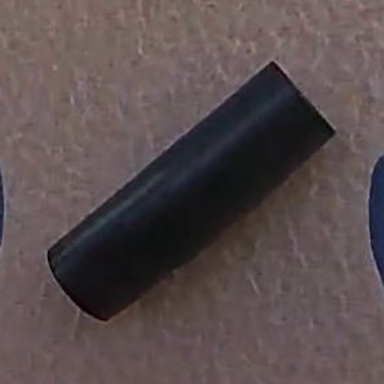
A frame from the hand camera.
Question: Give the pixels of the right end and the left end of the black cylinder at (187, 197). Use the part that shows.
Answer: (301, 92) and (70, 298)

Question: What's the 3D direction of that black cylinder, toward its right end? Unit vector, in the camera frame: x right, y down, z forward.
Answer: (0.73, -0.66, -0.15)

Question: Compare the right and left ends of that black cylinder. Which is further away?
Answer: The left end.

